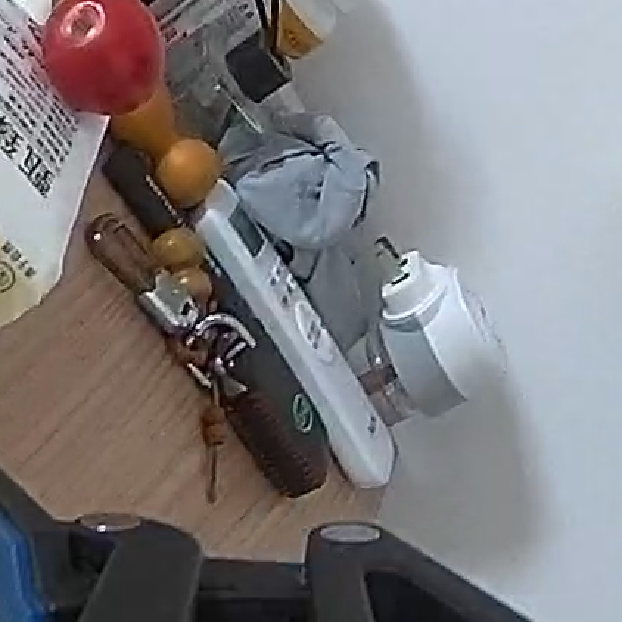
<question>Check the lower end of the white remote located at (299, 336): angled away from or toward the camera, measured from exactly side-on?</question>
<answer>Away.</answer>
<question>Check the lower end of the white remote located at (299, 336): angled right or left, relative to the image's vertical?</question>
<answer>Right.</answer>
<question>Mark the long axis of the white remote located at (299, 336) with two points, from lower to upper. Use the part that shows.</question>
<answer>(387, 482) and (205, 192)</answer>
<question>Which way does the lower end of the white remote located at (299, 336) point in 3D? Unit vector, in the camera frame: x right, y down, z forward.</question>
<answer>(0.53, 0.80, 0.27)</answer>
